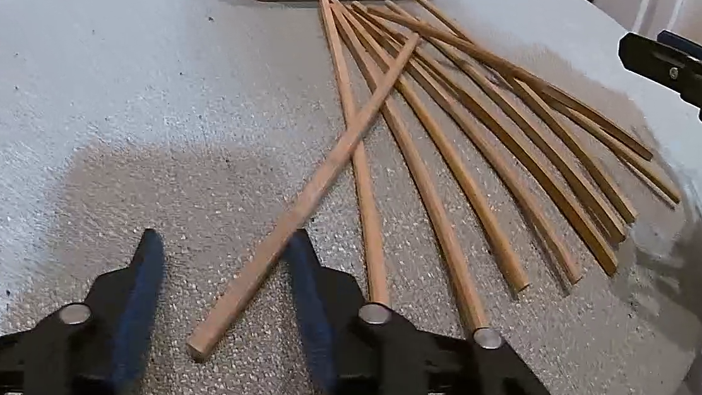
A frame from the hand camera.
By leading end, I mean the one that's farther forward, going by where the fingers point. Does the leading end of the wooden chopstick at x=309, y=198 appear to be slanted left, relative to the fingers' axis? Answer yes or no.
No
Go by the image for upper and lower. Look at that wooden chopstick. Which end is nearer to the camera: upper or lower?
Lower
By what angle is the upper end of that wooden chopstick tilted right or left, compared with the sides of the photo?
Right by 36°
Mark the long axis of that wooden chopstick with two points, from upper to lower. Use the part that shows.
x=416, y=34 and x=187, y=352
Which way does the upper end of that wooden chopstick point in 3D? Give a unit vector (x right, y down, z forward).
(0.40, -0.66, 0.64)
